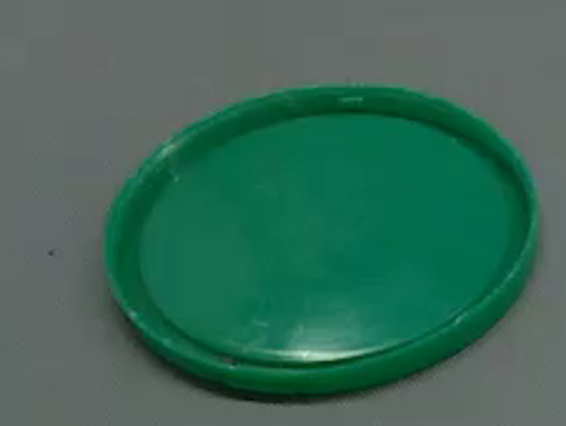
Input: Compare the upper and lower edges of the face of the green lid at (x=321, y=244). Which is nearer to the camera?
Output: lower
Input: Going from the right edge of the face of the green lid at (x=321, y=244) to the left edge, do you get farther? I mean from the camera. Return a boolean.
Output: true
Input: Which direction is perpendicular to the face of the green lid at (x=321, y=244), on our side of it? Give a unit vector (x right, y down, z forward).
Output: [-0.19, -0.74, -0.64]
